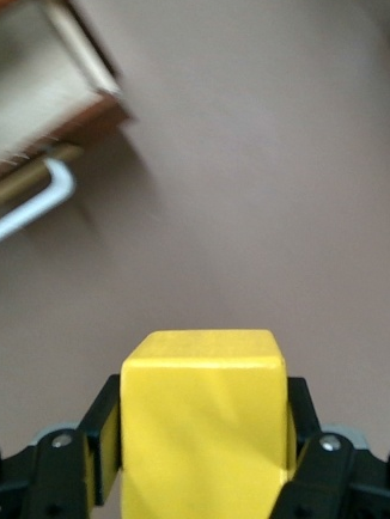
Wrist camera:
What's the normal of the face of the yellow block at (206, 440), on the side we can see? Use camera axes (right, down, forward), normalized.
[-0.10, 0.00, -0.99]
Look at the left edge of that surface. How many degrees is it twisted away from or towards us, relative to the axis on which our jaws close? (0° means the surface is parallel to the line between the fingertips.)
Away by 1°.
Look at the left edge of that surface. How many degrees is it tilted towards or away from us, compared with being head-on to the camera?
Away by 4°.
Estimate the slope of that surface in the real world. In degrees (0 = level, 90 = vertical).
1°.
